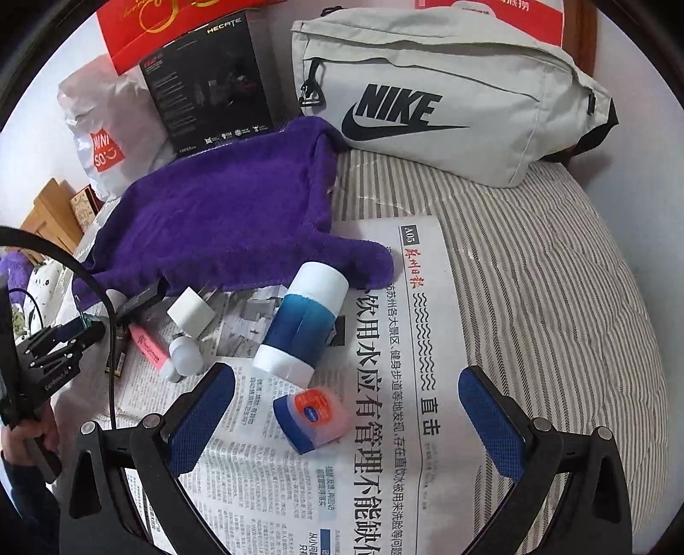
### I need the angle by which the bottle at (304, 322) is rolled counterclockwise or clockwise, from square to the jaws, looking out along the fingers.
CW by 26 deg

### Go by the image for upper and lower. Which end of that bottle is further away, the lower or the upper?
upper

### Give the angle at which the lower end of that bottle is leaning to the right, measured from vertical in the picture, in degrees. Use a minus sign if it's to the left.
-24

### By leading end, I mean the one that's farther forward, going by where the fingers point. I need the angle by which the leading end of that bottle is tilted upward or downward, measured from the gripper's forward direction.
up by 46 deg

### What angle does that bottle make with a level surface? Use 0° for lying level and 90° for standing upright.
1 deg

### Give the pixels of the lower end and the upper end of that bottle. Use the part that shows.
(280, 379) and (330, 266)

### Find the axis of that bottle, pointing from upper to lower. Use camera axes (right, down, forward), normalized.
(-0.34, 0.80, -0.50)

